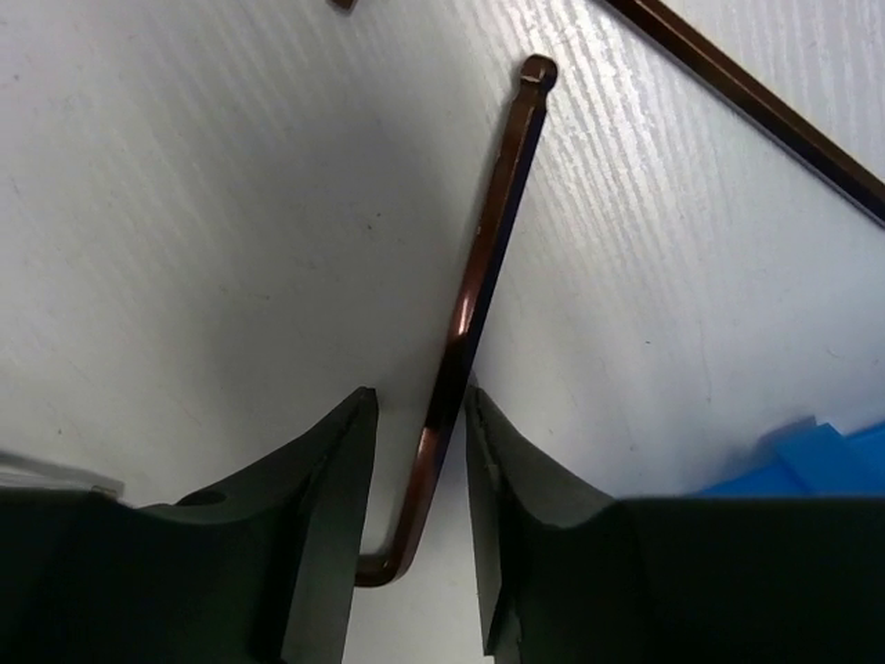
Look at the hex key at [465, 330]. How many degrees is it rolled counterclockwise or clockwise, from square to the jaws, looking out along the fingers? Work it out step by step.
Ends: upper [543, 56]; lower [390, 595]
Axis, lower to upper (right, down, forward): [0.23, -0.88, -0.42]
Fingers: [0.01, -0.77, 0.64]
Result: Clockwise by 14 degrees.
